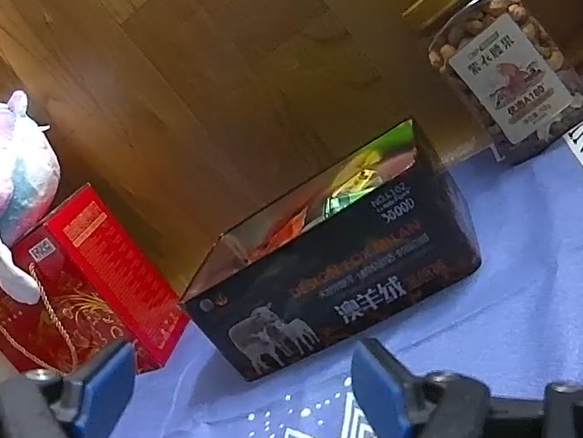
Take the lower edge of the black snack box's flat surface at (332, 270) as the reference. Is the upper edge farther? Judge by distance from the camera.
No

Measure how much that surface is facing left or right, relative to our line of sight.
7° left

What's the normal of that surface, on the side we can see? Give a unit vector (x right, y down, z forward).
(-0.17, 0.40, -0.90)

